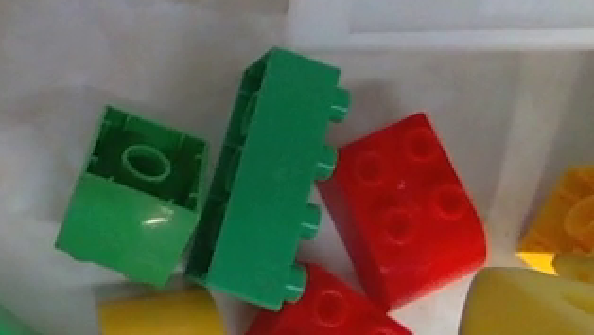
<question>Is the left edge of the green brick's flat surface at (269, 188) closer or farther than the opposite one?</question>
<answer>Closer.</answer>
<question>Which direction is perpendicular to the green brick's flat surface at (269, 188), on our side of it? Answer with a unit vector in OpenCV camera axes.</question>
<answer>x=0.32, y=-0.07, z=-0.94</answer>
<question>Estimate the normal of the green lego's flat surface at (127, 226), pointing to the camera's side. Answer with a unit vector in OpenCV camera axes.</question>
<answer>x=0.02, y=0.59, z=-0.81</answer>
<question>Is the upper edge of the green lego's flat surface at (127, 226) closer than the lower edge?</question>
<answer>Yes.</answer>
